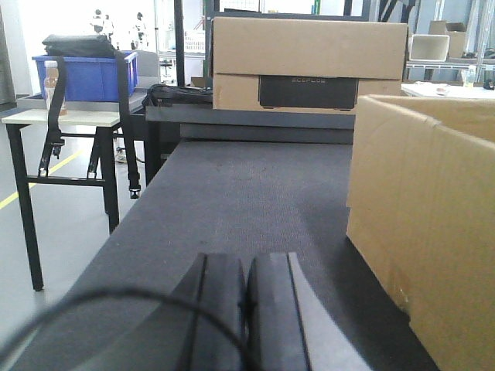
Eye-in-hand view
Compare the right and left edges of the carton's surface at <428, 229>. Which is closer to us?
The right edge
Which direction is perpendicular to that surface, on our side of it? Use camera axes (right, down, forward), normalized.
[-1.00, 0.03, -0.05]
